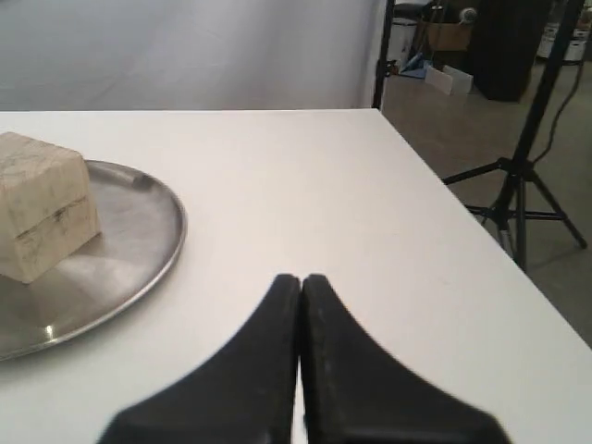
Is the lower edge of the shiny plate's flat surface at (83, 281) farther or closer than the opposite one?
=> Closer.
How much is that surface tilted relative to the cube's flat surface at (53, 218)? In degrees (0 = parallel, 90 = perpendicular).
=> 90 degrees.
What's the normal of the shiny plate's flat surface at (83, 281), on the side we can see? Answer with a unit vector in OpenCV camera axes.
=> [0.04, -0.81, -0.59]
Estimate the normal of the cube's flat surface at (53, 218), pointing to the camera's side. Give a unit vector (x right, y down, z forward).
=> [0.91, 0.27, -0.32]
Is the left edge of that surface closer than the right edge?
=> Yep.
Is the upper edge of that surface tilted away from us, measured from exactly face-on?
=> Nope.
